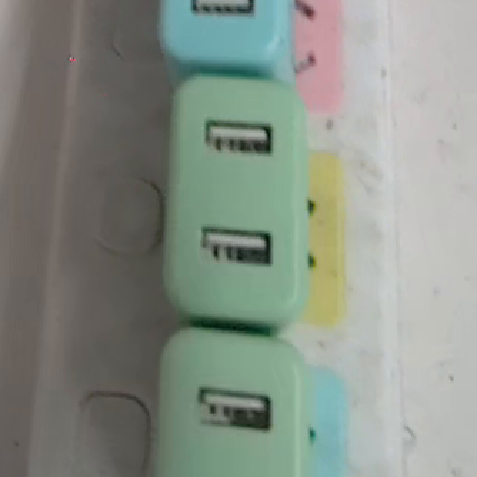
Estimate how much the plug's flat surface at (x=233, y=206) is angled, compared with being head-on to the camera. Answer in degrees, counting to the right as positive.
-1
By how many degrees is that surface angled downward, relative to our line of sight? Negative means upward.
-5
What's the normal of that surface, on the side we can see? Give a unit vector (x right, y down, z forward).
[-0.01, -0.06, -1.00]
